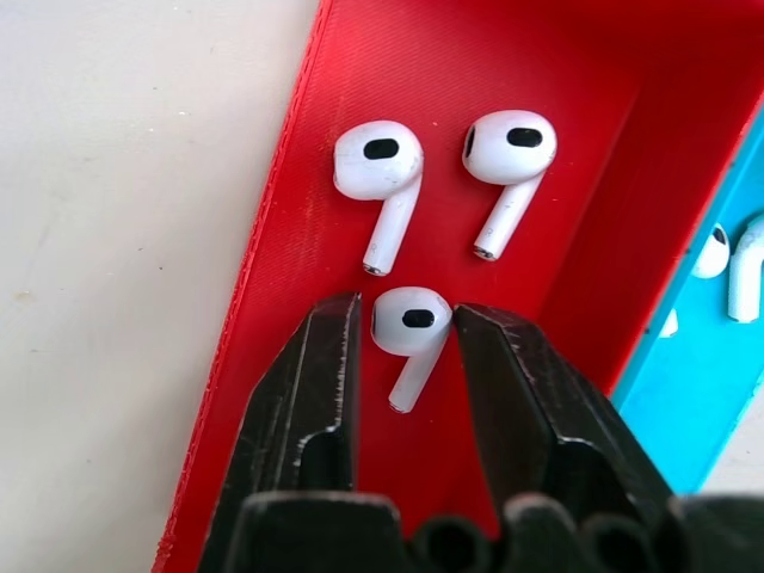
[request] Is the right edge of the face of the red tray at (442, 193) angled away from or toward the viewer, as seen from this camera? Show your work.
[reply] Normal (right, down, forward): [0.15, 0.29, -0.94]
Result: Away from the viewer
